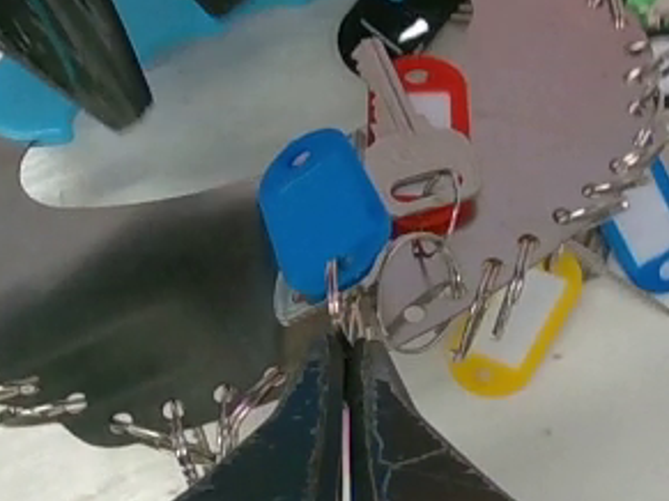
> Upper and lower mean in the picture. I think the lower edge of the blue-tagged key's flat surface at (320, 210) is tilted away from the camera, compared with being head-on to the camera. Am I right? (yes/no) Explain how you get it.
Normal (right, down, forward): x=-0.40, y=-0.55, z=-0.73
Result: no
